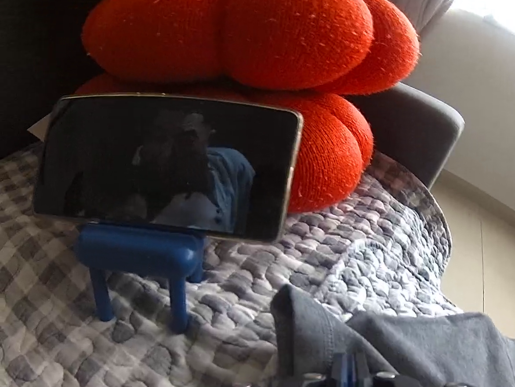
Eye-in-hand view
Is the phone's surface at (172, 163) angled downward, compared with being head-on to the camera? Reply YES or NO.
NO

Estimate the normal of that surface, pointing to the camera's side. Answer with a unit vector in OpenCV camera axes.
x=0.01, y=-0.11, z=-0.99

